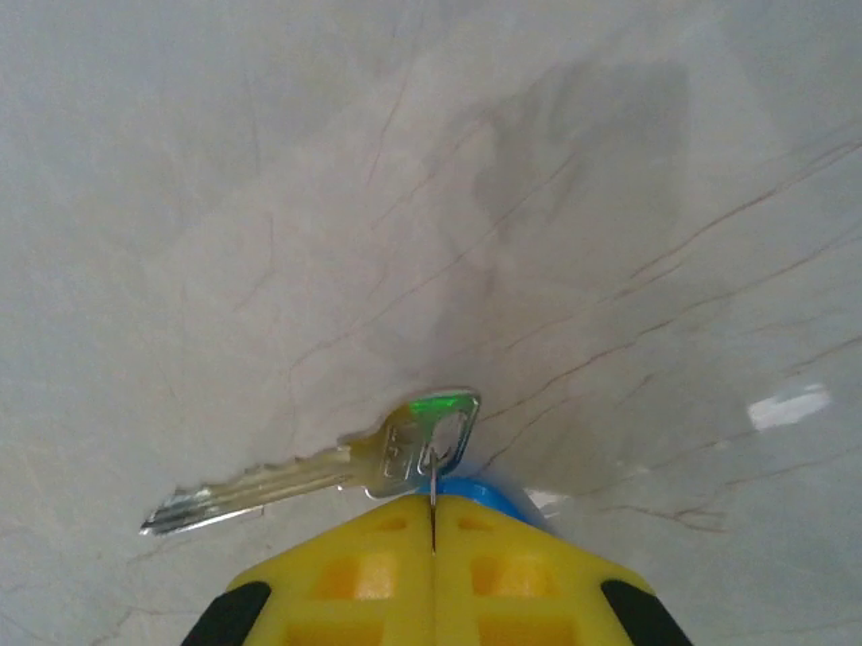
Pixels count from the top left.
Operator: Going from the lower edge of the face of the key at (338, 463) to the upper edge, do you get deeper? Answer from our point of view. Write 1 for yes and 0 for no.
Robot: 0
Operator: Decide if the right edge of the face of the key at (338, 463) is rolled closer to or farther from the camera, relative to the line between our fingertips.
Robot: Closer
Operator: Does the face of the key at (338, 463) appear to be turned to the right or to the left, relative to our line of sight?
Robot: Left
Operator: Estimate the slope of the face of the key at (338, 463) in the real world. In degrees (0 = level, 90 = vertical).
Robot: 0 deg
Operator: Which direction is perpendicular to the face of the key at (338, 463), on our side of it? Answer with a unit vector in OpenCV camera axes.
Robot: x=-0.24, y=0.30, z=-0.92
